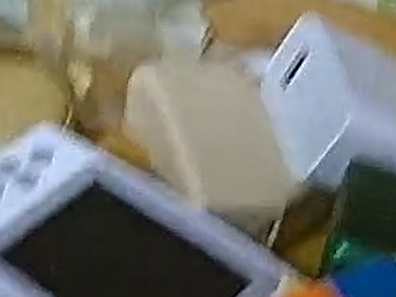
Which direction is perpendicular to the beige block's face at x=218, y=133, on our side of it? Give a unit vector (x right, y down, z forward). (0.16, -0.72, -0.68)
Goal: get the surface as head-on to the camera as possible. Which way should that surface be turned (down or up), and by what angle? turn it down by 48 degrees
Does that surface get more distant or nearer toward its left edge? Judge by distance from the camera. nearer
